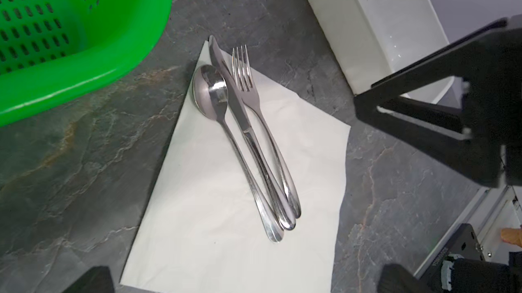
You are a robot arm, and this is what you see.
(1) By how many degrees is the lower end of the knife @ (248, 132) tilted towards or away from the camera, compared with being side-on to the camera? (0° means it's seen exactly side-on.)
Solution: away by 3 degrees
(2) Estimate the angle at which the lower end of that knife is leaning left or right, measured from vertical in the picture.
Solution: right by 23 degrees
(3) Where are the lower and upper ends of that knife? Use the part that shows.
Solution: (290, 230) and (208, 36)
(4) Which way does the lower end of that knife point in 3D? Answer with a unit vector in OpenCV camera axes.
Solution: (0.41, 0.91, 0.11)
